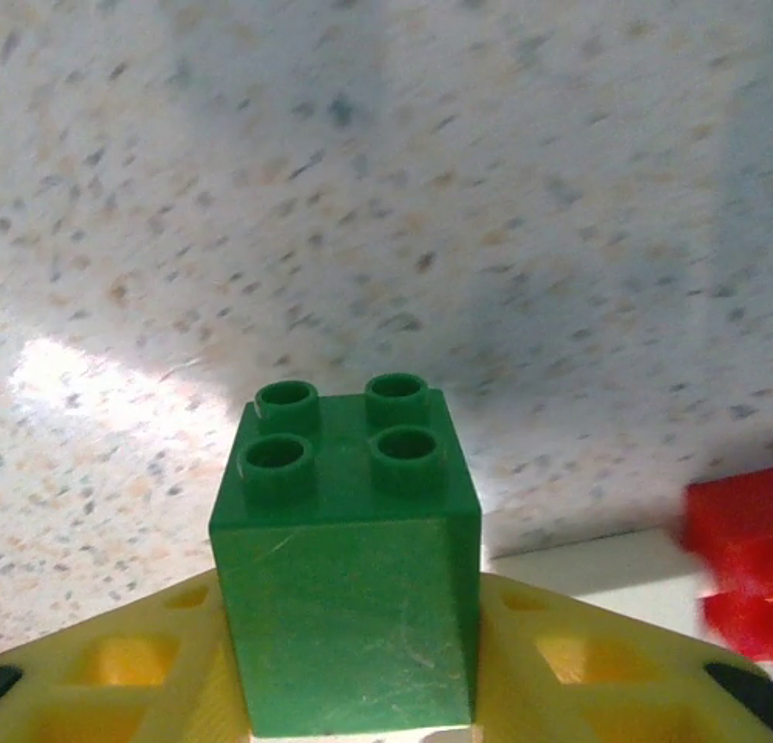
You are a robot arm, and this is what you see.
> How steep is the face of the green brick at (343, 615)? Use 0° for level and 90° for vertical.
2°.
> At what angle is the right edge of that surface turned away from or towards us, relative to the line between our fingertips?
2° away from us.
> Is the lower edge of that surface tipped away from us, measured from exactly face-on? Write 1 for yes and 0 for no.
1
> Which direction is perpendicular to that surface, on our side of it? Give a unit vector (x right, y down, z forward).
(0.08, 0.38, -0.92)
